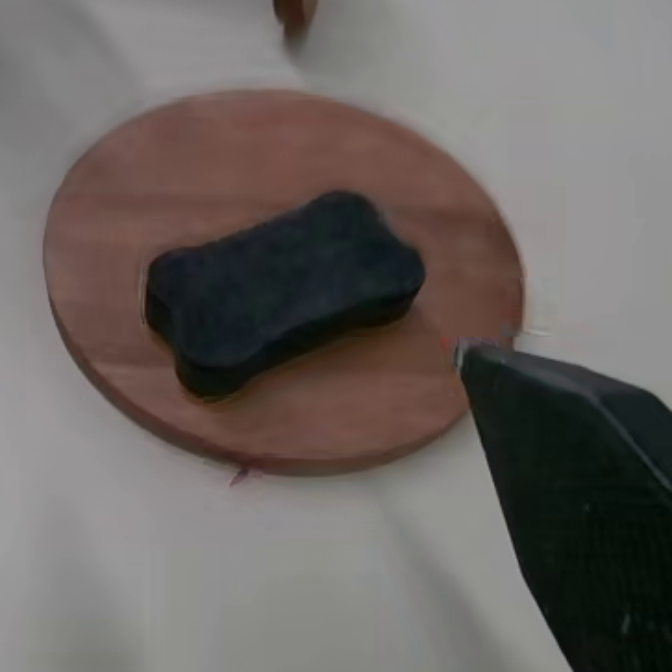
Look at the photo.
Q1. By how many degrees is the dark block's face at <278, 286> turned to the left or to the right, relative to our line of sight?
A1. 13° to the right

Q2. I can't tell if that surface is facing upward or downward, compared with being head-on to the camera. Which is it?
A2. upward

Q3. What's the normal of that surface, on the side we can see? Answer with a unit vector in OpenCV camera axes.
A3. x=0.23, y=-0.56, z=-0.80

